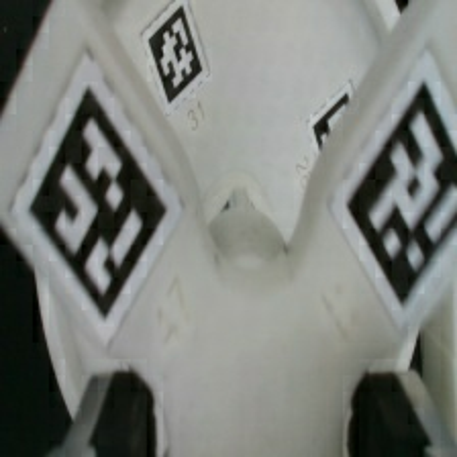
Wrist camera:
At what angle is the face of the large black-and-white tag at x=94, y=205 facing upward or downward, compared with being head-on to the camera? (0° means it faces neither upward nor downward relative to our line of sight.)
down by 12°

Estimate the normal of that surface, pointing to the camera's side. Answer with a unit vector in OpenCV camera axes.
[0.01, 0.24, -0.97]

